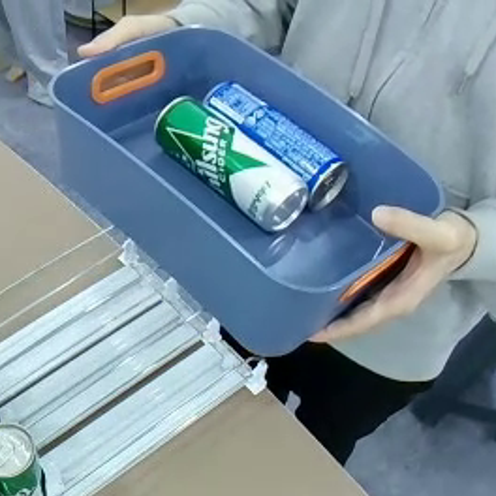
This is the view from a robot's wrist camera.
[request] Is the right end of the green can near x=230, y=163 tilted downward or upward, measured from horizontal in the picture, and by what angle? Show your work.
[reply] Ends: right x=297, y=217; left x=161, y=112
Result: Down by 38°.
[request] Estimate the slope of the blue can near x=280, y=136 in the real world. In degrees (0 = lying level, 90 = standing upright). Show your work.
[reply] Ends: right x=346, y=186; left x=211, y=89
Axis, left to right (right, down, forward): (0.73, 0.62, -0.29)
Up: (0.17, -0.65, -0.74)
Result: 4°.
